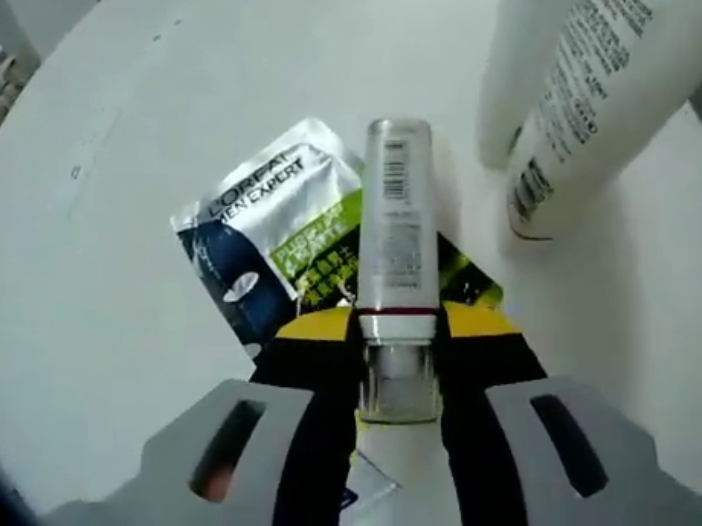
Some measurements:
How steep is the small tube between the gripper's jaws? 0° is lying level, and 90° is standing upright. 4°
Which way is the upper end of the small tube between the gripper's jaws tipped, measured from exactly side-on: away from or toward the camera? away
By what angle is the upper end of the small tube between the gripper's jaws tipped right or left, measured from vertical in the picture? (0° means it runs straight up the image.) 0°
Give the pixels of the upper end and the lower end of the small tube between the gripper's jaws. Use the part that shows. [397, 119] and [395, 423]
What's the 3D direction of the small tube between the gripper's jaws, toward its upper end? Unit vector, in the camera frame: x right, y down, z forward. (0.05, -0.98, 0.20)
